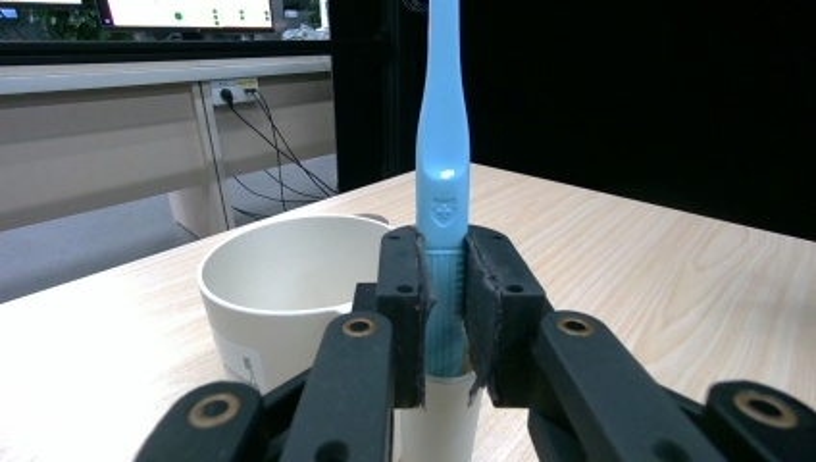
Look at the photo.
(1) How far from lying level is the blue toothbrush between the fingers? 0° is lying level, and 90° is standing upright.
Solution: 74 degrees.
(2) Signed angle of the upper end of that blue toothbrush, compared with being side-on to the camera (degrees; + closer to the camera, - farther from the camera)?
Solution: 6
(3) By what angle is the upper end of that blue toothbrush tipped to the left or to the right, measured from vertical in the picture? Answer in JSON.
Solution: {"direction": "left", "degrees": 1}
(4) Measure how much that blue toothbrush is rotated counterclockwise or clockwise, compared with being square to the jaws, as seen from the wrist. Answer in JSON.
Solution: {"direction": "CCW", "degrees": 2}
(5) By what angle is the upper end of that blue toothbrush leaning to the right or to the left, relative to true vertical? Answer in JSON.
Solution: {"direction": "left", "degrees": 4}
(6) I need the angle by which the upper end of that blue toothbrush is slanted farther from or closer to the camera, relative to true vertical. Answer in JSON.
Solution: {"direction": "farther", "degrees": 15}
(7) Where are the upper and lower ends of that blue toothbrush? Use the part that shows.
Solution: (441, 0) and (449, 376)
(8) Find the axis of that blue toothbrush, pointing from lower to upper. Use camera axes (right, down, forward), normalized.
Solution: x=-0.04, y=-0.98, z=-0.17
